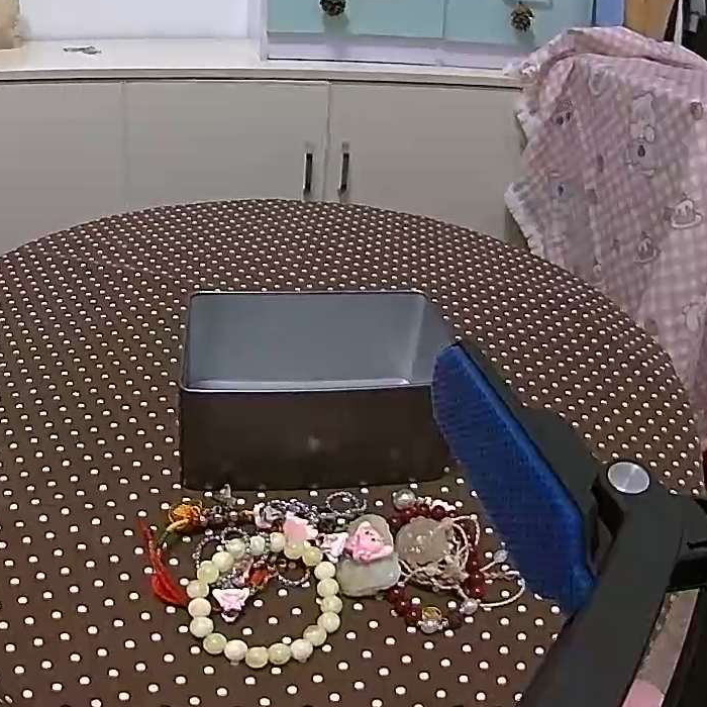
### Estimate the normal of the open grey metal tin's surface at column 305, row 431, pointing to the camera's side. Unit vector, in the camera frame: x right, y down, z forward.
[0.20, 0.58, -0.79]

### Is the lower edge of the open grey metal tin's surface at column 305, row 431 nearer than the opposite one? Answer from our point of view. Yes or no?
No

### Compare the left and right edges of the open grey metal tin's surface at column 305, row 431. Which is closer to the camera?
Left

